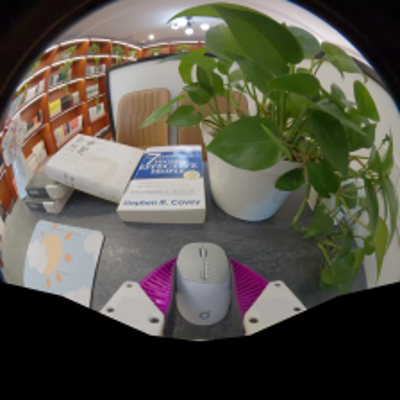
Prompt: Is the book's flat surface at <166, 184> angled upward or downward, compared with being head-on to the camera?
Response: Up.

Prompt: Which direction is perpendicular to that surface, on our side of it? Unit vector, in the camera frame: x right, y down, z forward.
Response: (0.01, -0.70, -0.71)

